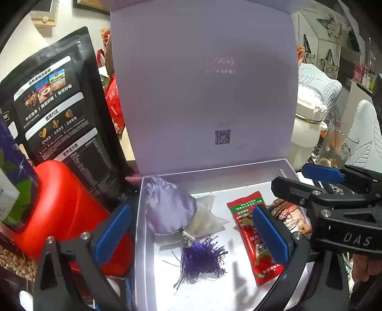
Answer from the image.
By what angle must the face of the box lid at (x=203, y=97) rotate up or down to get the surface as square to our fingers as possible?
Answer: turn it 18 deg up
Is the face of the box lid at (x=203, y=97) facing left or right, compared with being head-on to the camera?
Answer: right
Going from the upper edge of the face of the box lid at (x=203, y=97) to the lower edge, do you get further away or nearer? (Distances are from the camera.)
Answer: further away
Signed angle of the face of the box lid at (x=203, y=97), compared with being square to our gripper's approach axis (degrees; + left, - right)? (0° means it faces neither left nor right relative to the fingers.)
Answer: -4
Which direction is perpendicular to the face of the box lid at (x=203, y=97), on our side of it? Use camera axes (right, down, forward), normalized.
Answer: [0.07, 0.51, -0.86]
